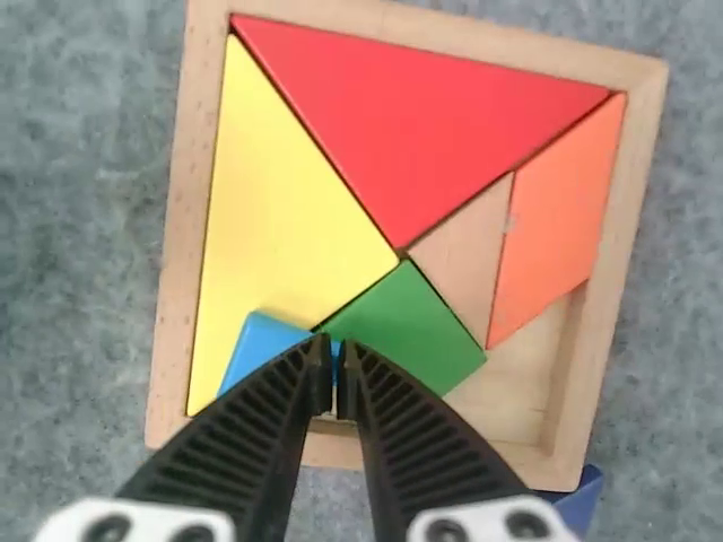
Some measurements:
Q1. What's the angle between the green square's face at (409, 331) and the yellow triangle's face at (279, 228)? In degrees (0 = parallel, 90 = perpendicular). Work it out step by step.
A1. Normal (right, down, forward): (0.04, 0.12, -0.99)
Other normal: (0.06, 0.11, -0.99)
Result: 1 degree.

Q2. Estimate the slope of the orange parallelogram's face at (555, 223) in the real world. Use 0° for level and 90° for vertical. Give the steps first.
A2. Normal (right, down, forward): (0.08, 0.11, -0.99)
Up: (0.07, 0.11, -0.99)
Result: 0 degrees.

